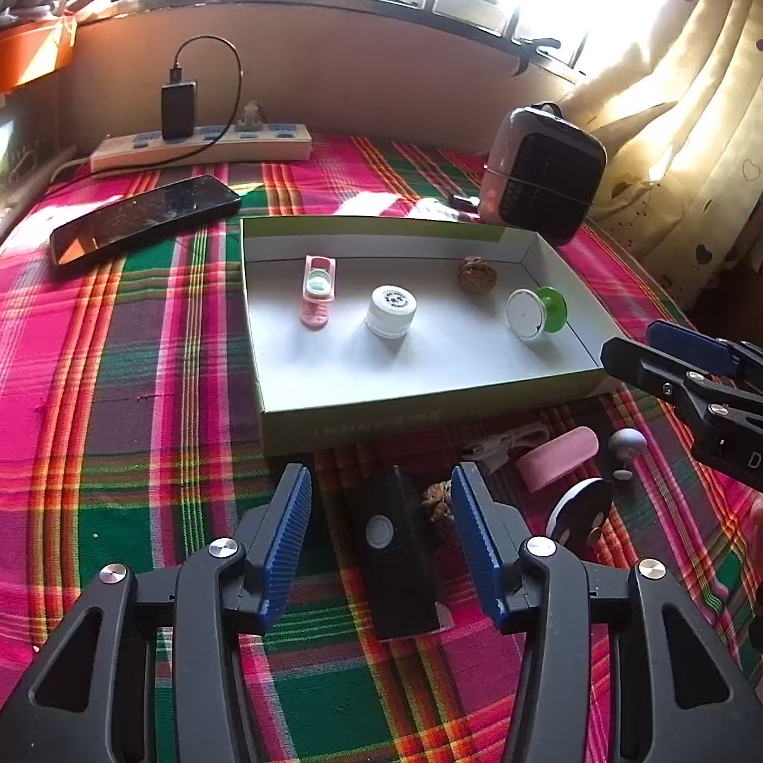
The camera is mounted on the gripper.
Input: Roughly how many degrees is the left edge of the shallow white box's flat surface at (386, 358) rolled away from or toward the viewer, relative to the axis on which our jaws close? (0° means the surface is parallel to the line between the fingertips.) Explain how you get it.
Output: Normal (right, down, forward): (0.23, -0.59, -0.77)
Line between the fingertips: (1.00, 0.01, 0.02)
Result: Toward by 12 deg
